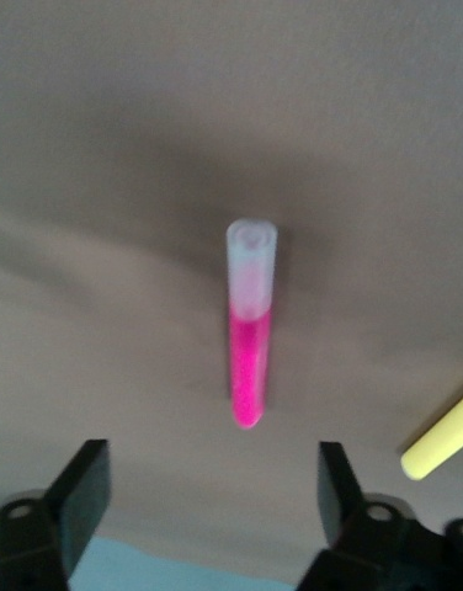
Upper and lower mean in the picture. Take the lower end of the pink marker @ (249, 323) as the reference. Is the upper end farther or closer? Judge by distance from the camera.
closer

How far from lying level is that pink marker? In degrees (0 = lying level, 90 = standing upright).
2°

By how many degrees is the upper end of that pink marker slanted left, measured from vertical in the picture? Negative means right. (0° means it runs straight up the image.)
-1

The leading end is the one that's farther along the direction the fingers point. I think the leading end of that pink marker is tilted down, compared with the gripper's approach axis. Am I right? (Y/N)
Y

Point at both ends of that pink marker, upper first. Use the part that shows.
(251, 219) and (248, 427)

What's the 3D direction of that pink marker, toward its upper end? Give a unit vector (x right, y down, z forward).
(-0.02, -0.65, -0.76)

